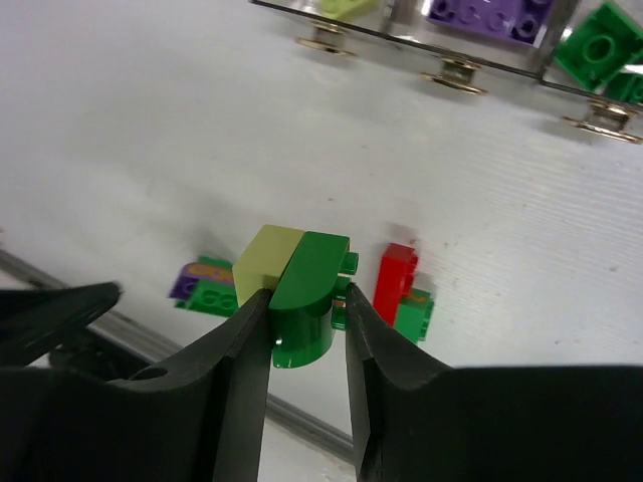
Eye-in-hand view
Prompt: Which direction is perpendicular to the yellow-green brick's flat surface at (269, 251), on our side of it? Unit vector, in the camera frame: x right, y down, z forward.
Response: [0.03, -0.84, -0.54]

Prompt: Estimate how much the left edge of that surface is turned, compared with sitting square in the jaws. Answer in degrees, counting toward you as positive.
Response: 3

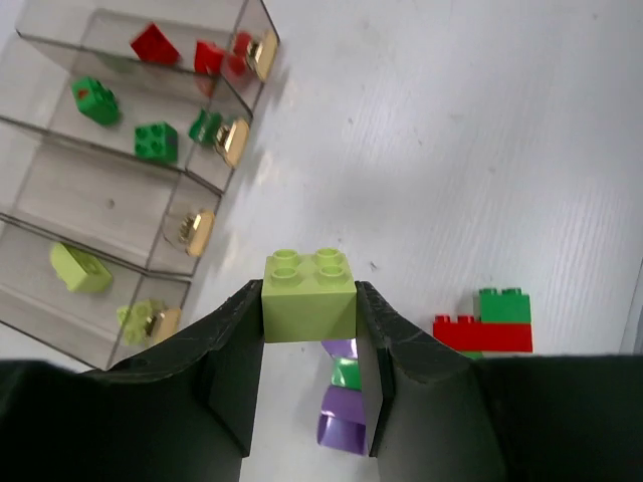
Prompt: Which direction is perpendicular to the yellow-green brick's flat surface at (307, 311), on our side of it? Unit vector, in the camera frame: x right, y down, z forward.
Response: [0.02, 0.43, -0.90]

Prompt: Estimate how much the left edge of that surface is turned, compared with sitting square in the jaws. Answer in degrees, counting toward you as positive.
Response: 2

